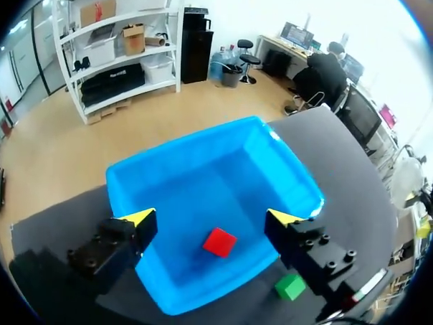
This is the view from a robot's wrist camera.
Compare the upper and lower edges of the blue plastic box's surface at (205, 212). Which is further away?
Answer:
Upper
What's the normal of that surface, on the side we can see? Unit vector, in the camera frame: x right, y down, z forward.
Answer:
[0.17, -0.52, -0.84]
